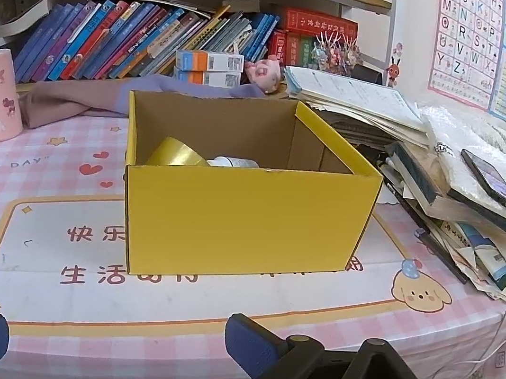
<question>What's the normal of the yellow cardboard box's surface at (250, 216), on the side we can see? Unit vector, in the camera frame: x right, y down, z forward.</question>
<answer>[0.27, 0.54, -0.80]</answer>
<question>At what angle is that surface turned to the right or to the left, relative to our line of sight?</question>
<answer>18° right</answer>
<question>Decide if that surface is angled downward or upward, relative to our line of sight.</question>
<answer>down</answer>
